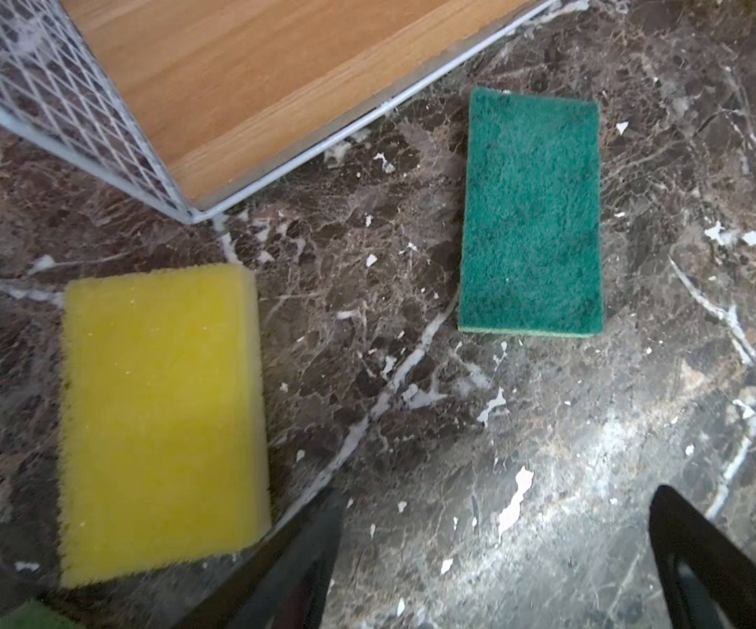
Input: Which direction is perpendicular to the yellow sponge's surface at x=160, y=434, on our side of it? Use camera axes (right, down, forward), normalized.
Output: (-0.17, -0.12, -0.98)
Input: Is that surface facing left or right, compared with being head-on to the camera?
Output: left
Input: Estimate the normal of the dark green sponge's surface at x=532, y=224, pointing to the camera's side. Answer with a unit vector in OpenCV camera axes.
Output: (-0.22, -0.12, -0.97)
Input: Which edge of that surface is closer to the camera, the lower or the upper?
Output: lower
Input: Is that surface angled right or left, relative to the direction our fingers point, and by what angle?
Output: right by 6°
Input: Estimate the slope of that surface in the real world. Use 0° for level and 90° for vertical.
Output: 1°
